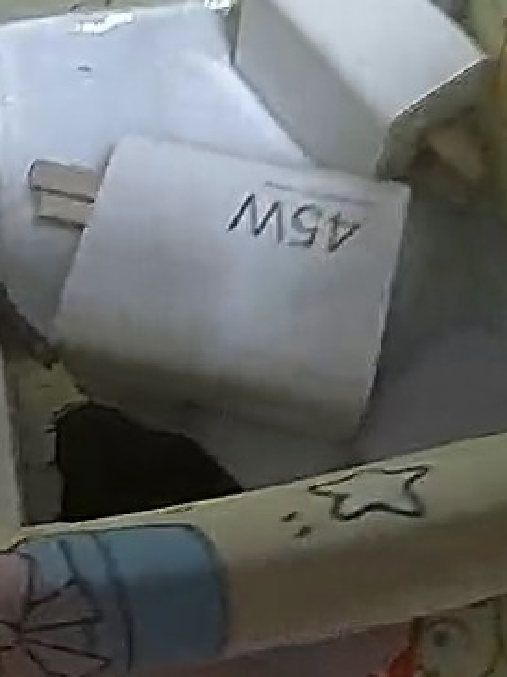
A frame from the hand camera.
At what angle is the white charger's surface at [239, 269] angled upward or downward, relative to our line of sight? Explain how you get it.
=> Normal (right, down, forward): x=0.04, y=-0.33, z=-0.94
Result: 23 degrees up
